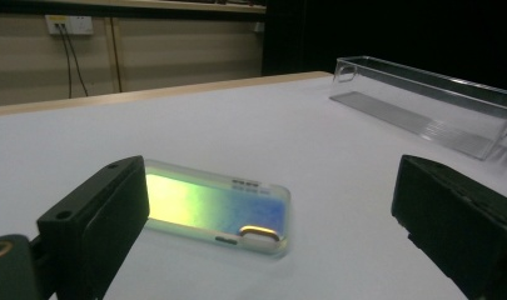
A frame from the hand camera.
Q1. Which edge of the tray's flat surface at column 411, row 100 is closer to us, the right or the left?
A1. right

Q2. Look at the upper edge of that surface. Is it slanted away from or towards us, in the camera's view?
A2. towards

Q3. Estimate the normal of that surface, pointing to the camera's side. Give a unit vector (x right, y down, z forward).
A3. x=-0.77, y=0.29, z=-0.57

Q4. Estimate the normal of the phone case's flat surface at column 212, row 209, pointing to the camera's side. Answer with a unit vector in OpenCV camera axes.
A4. x=0.11, y=-0.84, z=-0.53

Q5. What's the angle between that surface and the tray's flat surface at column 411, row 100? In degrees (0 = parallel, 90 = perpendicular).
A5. 88°

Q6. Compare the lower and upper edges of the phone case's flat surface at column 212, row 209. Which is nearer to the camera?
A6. lower

